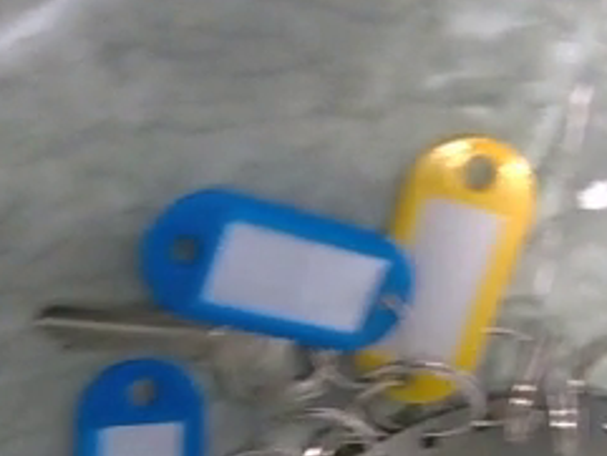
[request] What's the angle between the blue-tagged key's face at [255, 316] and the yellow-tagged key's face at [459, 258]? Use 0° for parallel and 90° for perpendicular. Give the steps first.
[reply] Normal (right, down, forward): [0.39, 0.27, -0.88]
Other normal: [0.25, 0.35, -0.90]
Result: 9°
